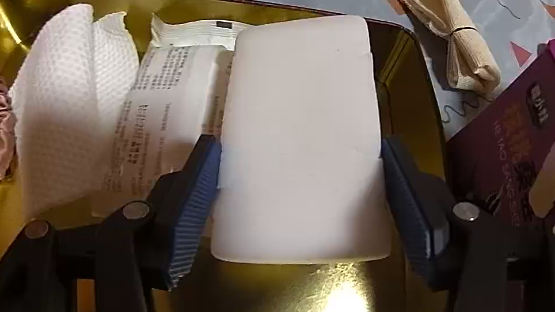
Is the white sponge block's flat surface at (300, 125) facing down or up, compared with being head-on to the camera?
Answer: up
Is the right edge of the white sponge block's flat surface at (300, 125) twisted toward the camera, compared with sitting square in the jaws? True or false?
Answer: true
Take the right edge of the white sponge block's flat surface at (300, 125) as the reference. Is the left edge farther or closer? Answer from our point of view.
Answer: farther
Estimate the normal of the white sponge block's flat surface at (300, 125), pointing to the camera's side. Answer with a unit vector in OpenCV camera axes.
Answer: x=-0.20, y=-0.39, z=-0.90
